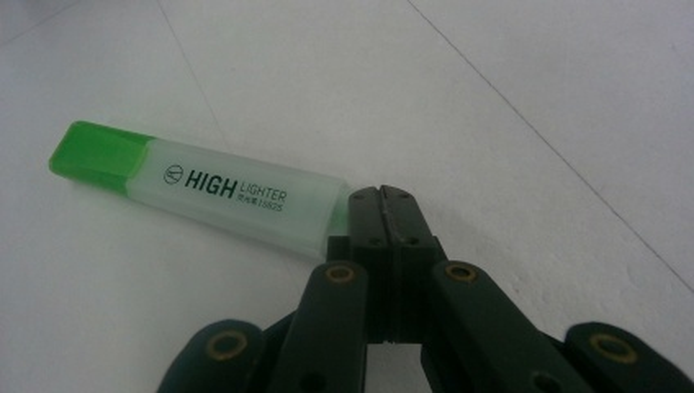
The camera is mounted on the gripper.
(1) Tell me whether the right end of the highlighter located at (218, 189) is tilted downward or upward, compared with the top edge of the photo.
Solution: Down
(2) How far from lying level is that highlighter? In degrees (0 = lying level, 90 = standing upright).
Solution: 1 degree
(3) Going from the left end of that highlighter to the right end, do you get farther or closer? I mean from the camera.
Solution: Closer
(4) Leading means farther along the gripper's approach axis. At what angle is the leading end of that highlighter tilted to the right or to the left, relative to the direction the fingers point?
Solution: 71 degrees left
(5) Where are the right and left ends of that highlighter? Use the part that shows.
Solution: (346, 226) and (55, 143)
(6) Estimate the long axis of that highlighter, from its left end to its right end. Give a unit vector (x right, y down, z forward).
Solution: [0.94, 0.25, -0.25]
